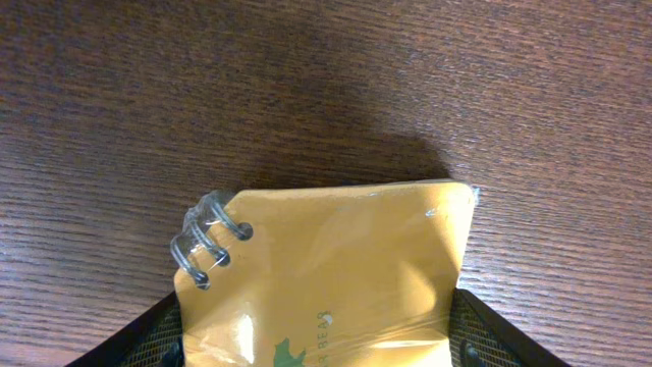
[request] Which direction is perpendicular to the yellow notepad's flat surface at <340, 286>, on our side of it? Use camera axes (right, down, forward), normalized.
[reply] (0.10, 0.11, -0.99)
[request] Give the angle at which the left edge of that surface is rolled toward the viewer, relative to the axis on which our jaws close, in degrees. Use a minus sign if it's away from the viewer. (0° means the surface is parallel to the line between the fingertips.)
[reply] 5
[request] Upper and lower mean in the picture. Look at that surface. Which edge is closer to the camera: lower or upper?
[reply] Upper
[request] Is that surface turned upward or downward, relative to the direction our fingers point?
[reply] Up
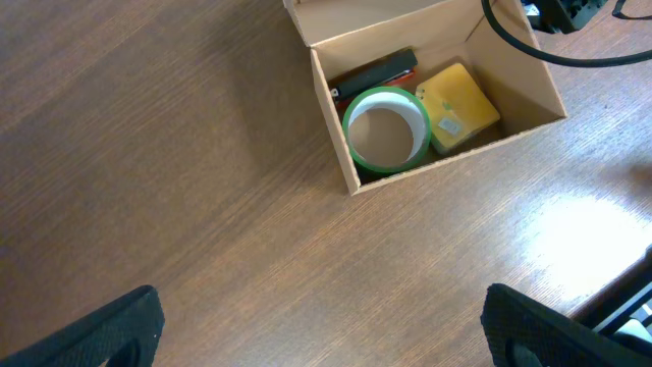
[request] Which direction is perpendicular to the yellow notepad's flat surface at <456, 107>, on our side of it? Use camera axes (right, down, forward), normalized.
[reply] (-0.07, -0.19, -0.98)
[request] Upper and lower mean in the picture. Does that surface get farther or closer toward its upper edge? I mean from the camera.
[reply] Farther
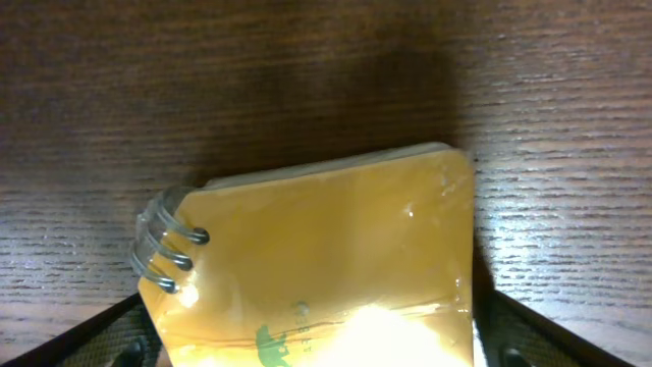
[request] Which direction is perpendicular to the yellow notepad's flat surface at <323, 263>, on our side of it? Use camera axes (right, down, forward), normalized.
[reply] (-0.03, 0.22, -0.98)
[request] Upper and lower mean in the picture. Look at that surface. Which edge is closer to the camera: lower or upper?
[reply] Upper
